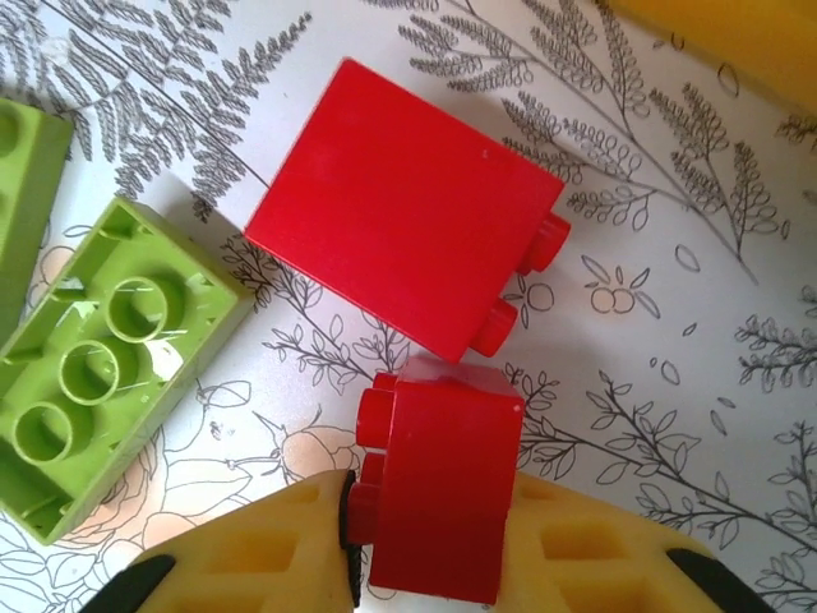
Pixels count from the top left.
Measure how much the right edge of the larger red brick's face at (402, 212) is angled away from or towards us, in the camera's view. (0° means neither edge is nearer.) towards us by 5°
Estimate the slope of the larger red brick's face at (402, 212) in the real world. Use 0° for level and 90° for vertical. 0°
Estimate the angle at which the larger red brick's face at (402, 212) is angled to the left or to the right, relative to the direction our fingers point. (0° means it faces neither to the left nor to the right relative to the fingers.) to the left by 4°
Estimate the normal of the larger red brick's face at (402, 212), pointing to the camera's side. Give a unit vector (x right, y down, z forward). [-0.08, 0.02, -1.00]
